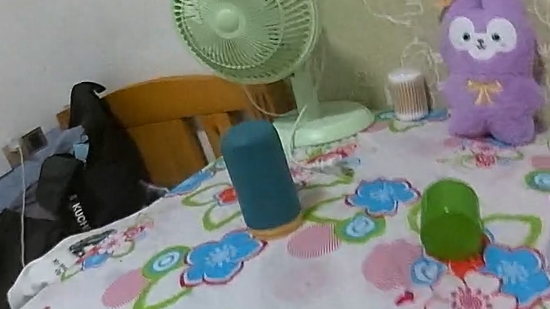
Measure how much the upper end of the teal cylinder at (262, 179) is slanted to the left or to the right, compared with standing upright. to the right by 1 deg
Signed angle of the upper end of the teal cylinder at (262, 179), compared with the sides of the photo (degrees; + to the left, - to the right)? 17
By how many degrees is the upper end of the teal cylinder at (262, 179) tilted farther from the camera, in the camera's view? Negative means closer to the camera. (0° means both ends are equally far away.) -20
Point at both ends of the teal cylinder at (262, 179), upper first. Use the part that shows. (244, 122) and (279, 236)
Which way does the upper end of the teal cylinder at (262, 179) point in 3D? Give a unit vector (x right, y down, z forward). [-0.25, -0.92, -0.29]
